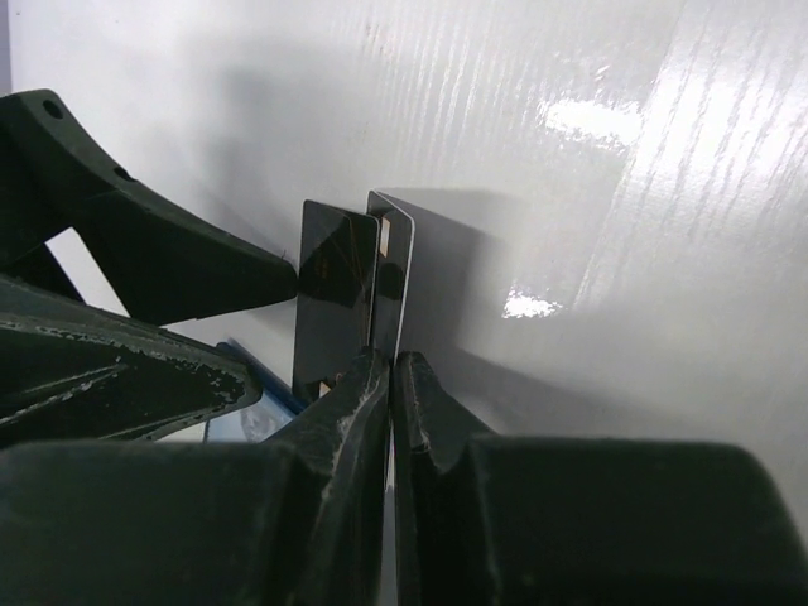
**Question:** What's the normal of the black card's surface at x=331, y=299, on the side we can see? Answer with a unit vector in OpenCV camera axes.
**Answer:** x=-0.75, y=0.08, z=-0.65

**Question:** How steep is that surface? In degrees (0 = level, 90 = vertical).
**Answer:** 10°

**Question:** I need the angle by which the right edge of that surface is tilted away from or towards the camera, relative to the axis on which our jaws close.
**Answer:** 49° towards

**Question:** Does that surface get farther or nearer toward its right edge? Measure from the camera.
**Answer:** nearer

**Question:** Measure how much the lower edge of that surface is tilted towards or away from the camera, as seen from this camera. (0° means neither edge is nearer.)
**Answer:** 8° away

